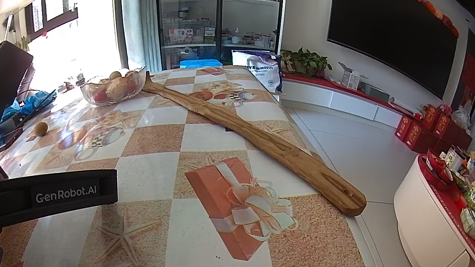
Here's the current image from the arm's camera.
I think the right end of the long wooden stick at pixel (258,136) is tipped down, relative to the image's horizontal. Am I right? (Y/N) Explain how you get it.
Ends: right (362,210); left (142,83)
Result: Y
